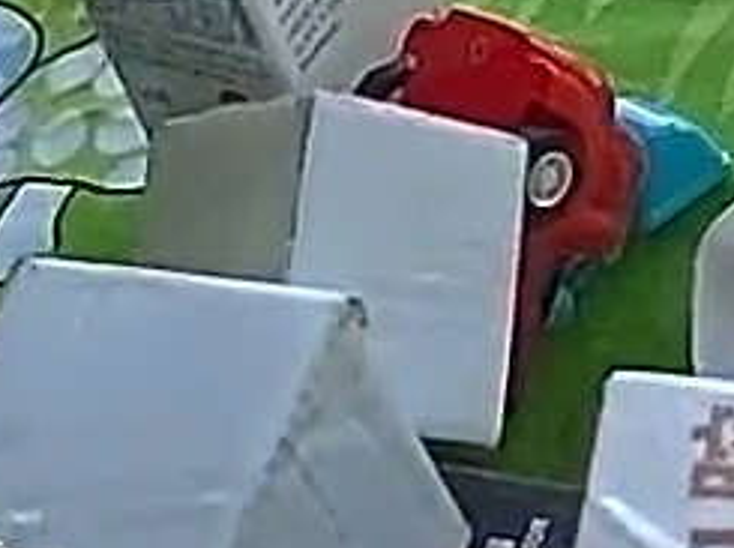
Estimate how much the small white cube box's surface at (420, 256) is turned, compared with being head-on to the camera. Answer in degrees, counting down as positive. -6
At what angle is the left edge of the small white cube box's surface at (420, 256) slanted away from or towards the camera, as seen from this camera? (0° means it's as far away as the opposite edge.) towards by 39 degrees
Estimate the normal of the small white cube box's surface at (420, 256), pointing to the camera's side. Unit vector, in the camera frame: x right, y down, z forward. [0.60, -0.08, -0.80]
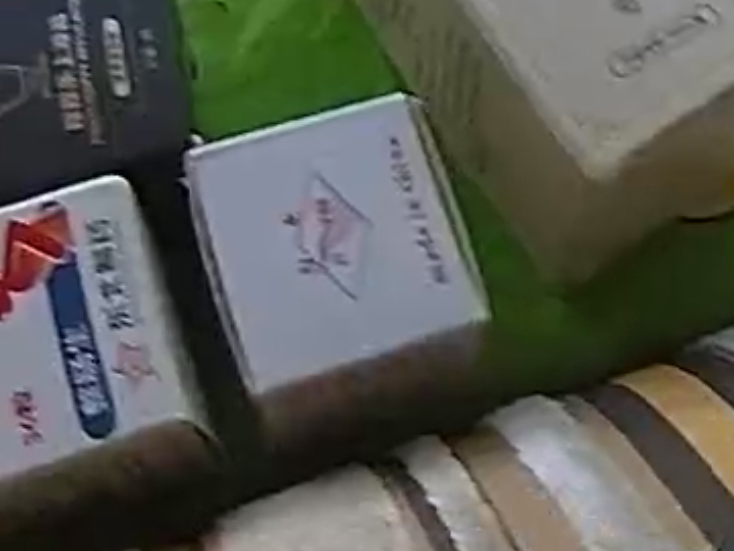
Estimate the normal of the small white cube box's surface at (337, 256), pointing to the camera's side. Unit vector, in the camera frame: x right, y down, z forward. [-0.02, -0.34, -0.94]
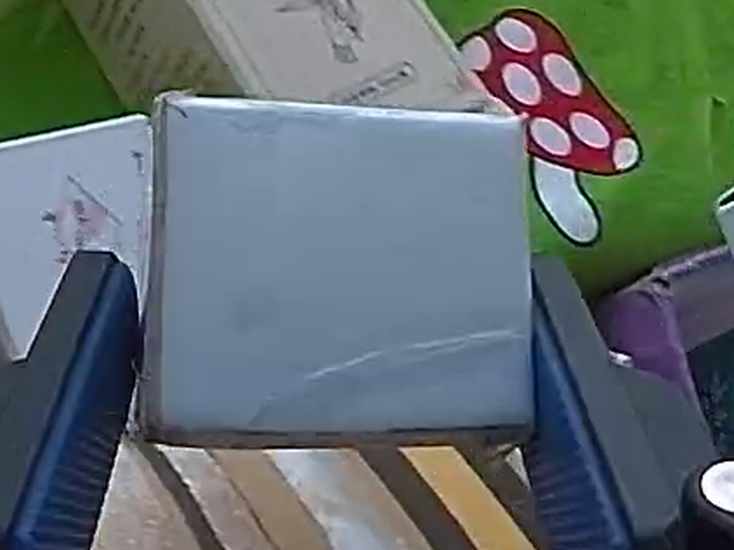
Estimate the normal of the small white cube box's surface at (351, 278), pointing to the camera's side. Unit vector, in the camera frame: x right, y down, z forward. [0.22, -0.16, -0.96]
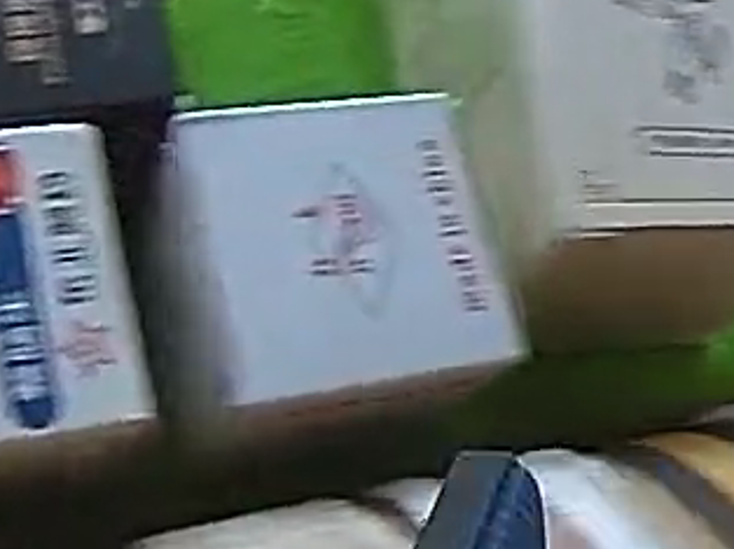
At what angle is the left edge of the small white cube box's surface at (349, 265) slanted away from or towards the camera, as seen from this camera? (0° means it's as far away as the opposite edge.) towards by 18 degrees
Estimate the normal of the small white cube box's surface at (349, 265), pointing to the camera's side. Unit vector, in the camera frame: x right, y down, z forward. [0.30, -0.34, -0.89]
